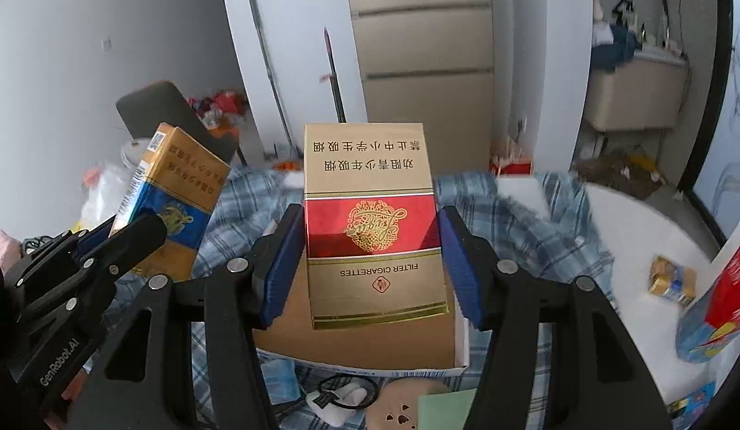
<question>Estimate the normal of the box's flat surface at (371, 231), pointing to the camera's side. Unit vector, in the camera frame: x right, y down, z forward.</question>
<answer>(0.14, -0.12, -0.98)</answer>
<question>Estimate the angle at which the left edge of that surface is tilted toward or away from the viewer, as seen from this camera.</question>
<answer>8 degrees toward the viewer</answer>
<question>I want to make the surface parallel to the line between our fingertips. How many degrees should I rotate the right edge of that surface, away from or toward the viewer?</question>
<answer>Turn it 8 degrees toward the viewer</answer>
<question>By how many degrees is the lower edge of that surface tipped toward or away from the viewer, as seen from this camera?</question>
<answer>4 degrees toward the viewer</answer>
